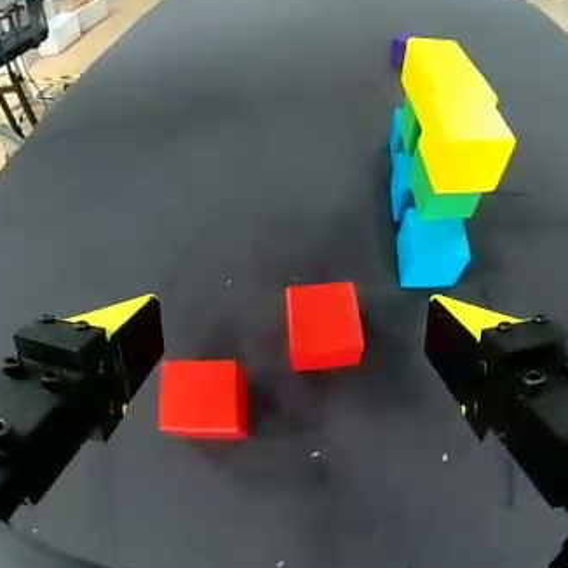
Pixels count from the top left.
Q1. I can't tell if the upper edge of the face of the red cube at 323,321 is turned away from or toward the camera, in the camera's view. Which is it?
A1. Away from the camera

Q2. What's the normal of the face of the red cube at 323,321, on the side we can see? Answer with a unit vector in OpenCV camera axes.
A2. [-0.06, -0.46, -0.89]

